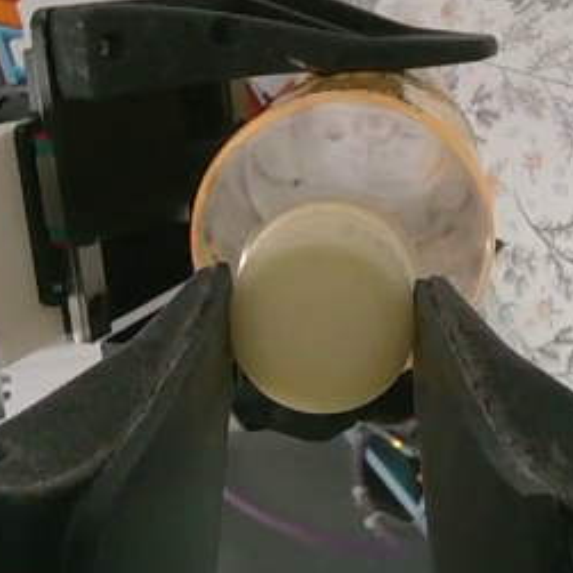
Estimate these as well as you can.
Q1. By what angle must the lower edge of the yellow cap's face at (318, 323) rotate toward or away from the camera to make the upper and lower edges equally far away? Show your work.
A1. Normal (right, down, forward): x=-0.06, y=0.37, z=-0.93
Result: turn it 24° toward the camera

